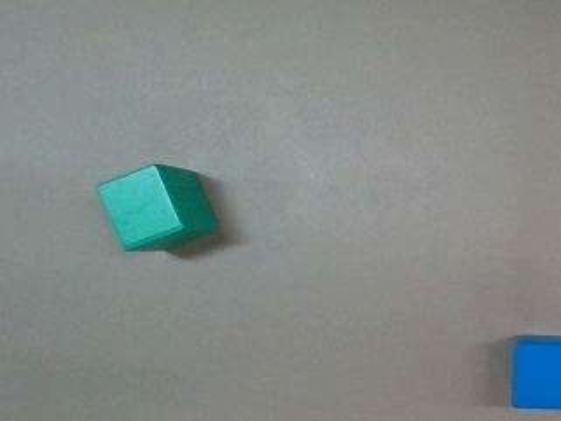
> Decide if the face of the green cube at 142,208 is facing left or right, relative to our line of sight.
Left.
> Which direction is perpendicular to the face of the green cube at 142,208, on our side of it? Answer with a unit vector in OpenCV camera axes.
[-0.38, -0.03, -0.92]
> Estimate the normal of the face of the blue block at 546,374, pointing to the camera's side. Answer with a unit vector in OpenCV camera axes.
[-0.36, -0.06, -0.93]
